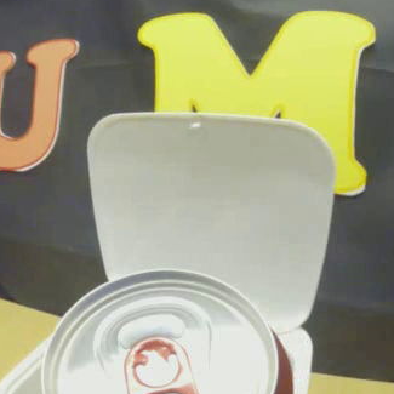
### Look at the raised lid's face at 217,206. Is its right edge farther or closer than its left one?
Closer.

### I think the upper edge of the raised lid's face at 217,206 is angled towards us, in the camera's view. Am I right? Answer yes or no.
Yes.

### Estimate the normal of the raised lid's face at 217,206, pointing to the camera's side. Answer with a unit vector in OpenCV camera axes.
x=-0.32, y=0.31, z=-0.90

